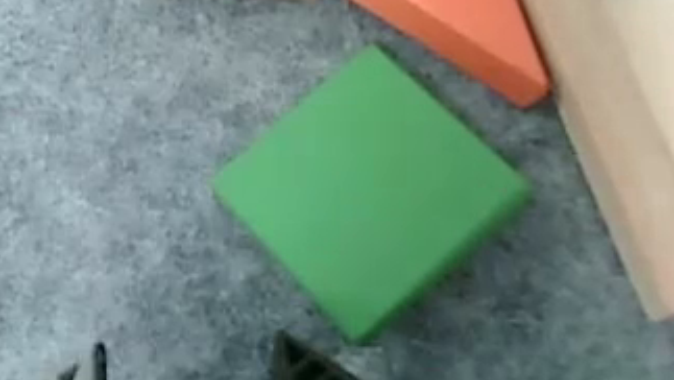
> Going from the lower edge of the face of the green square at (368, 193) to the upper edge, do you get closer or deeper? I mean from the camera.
Deeper.
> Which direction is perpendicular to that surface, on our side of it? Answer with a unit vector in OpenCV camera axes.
(0.06, -0.19, -0.98)
